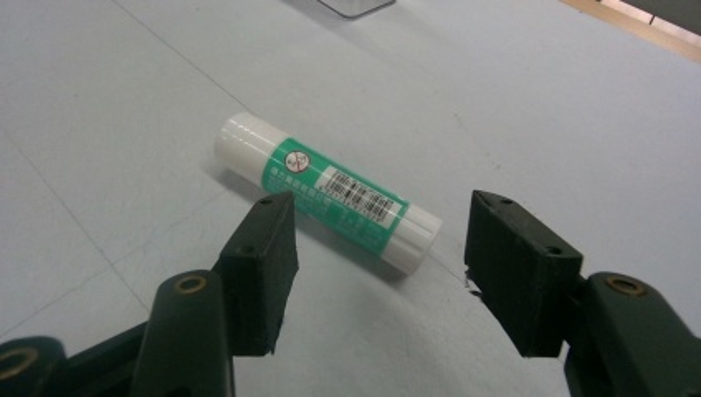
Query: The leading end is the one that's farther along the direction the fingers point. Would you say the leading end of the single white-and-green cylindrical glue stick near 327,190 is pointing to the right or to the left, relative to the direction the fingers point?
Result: to the left
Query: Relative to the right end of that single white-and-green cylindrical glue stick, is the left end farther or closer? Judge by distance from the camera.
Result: farther
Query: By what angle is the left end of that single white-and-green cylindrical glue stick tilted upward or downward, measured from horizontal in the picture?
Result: upward by 31 degrees
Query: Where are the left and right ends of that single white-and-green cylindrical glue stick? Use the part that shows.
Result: 221,127 and 428,250
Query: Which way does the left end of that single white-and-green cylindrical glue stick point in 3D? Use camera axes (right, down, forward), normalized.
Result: [-0.84, -0.50, 0.20]
